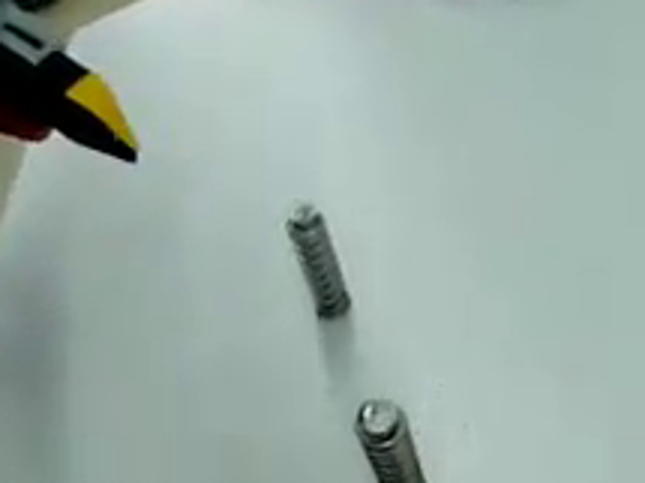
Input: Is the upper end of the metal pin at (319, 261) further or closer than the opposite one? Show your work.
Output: Ends: upper (299, 206); lower (339, 315)
Axis, lower to upper (right, down, forward): x=-0.25, y=-0.70, z=-0.67
Result: Closer
